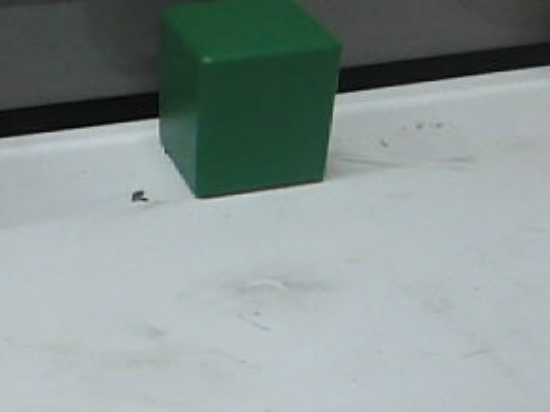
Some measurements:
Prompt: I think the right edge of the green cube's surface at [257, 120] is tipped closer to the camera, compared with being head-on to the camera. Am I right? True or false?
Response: false

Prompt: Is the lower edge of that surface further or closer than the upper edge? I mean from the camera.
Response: further

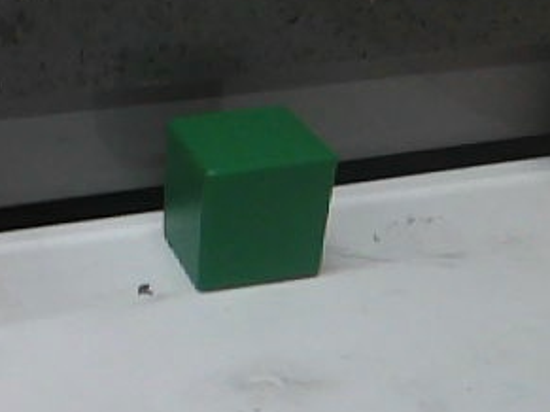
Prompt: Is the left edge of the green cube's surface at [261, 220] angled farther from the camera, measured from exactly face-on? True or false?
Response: false

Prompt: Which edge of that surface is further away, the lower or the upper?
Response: the lower edge

